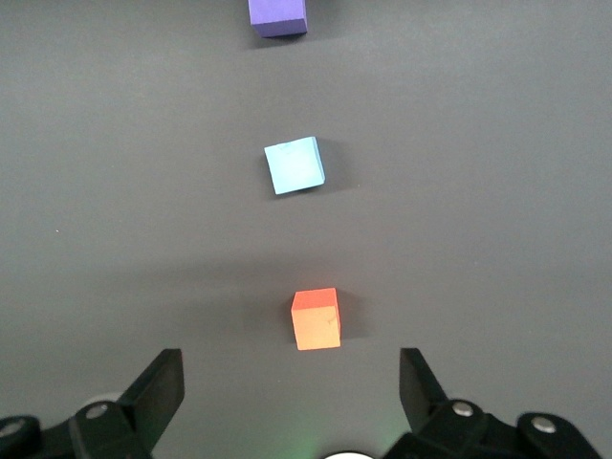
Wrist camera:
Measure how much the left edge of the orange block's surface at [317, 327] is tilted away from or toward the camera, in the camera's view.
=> away from the camera by 2°
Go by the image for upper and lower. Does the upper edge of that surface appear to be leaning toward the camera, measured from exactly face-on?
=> yes
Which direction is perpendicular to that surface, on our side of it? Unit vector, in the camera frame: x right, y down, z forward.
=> (-0.07, 0.22, -0.97)
